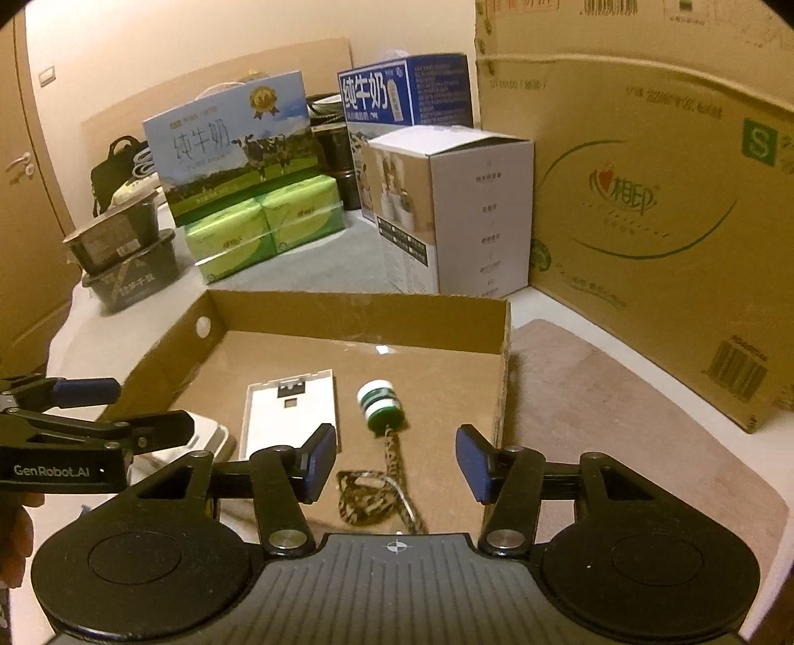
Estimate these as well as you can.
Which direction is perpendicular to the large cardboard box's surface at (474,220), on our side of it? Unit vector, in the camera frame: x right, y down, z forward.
[0.47, 0.48, -0.74]
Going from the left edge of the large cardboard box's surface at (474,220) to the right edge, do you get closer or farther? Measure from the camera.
Farther
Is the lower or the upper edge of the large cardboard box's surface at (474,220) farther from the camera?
Lower
